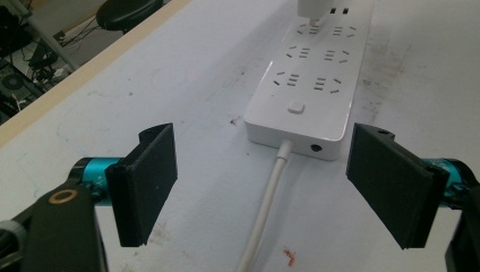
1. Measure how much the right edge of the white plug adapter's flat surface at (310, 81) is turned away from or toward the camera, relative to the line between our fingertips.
Toward by 11°
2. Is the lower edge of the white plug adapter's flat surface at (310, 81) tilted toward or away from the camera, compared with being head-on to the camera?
Toward
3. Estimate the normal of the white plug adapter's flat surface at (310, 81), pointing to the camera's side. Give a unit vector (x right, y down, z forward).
(-0.18, -0.58, -0.79)
